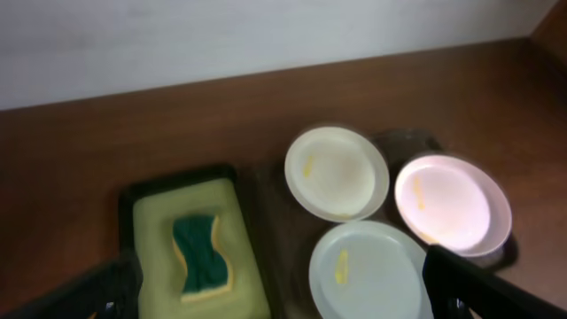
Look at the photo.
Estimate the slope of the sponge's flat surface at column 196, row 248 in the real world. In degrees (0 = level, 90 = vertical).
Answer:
2 deg
